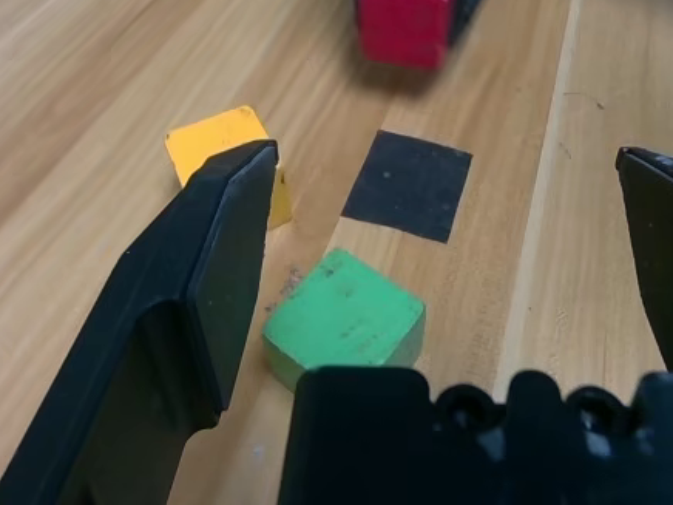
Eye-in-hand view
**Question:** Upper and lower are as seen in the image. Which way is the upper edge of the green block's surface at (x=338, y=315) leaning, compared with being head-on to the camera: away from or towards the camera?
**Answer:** Away

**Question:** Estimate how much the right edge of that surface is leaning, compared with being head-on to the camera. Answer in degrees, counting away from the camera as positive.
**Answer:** -6

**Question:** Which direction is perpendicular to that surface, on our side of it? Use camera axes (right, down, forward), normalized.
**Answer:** x=-0.09, y=-0.52, z=-0.85

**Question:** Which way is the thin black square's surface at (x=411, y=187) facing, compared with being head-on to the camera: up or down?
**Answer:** Up

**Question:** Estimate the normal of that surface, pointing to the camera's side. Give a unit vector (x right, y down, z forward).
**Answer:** x=-0.06, y=-0.52, z=-0.85

